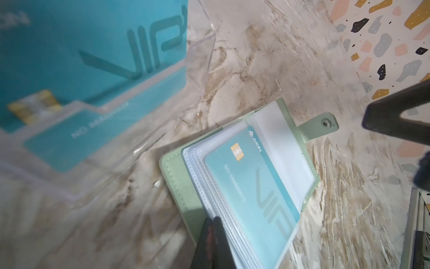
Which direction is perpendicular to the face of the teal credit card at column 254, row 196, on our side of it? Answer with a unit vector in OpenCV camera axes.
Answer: x=0.55, y=-0.31, z=-0.78
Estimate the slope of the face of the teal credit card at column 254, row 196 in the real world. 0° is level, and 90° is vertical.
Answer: 2°
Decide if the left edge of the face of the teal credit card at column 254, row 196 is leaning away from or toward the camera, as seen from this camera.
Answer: toward the camera
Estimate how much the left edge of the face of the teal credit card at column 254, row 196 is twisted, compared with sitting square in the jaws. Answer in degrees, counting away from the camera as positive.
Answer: -31
